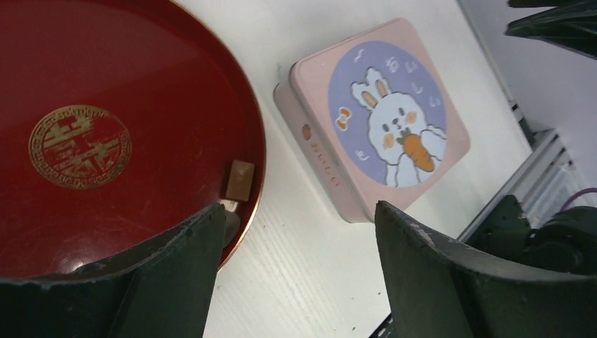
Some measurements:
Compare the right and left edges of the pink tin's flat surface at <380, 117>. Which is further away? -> Right.
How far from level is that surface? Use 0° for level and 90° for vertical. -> 1°.
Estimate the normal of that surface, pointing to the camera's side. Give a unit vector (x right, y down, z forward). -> x=0.39, y=-0.14, z=-0.91
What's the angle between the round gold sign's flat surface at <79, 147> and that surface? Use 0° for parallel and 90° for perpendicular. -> 1°.
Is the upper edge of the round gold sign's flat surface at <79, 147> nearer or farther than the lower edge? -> Farther.
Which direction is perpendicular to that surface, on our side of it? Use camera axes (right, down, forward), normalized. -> x=0.41, y=-0.16, z=-0.90
